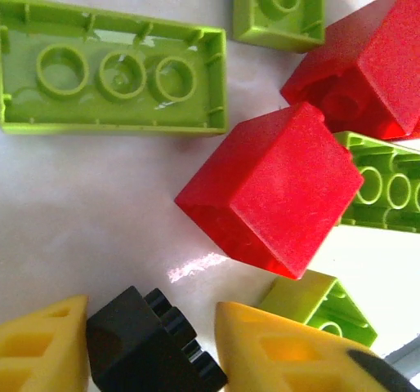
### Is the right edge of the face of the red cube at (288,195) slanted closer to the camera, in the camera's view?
no

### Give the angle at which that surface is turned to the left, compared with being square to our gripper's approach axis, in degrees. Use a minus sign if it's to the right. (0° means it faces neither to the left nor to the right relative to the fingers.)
-22

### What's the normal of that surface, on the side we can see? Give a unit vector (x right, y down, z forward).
x=0.49, y=0.02, z=-0.87

